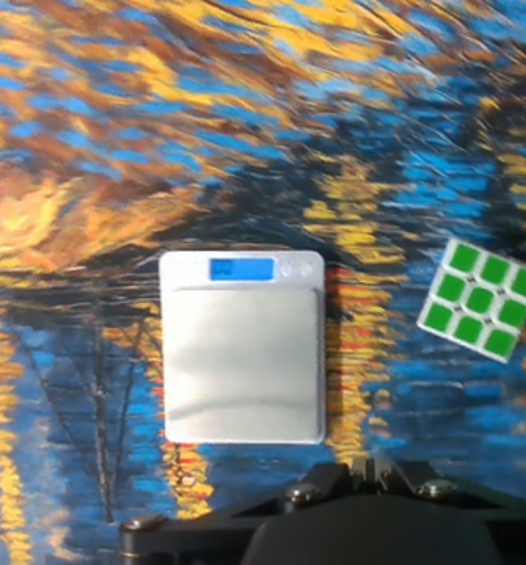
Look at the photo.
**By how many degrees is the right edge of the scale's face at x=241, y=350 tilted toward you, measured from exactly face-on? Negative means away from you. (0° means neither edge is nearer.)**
15

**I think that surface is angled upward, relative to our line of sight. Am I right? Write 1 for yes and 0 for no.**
0

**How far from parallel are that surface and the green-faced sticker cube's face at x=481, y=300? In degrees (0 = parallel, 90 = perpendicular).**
9°

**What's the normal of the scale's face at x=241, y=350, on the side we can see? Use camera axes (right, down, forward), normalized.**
(-0.23, 0.12, -0.97)

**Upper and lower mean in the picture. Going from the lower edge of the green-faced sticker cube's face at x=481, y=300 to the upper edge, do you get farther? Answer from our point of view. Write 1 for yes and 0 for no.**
0

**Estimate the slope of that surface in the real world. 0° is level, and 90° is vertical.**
8°

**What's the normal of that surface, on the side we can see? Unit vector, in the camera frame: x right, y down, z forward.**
(-0.14, 0.24, -0.96)

